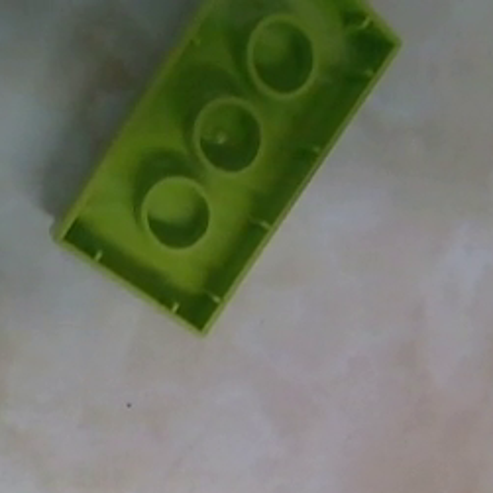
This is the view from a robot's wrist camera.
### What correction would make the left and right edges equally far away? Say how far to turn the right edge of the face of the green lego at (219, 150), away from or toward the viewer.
Turn it 13 degrees toward the viewer

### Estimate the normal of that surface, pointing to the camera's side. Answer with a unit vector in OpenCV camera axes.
[0.25, 0.12, -0.96]

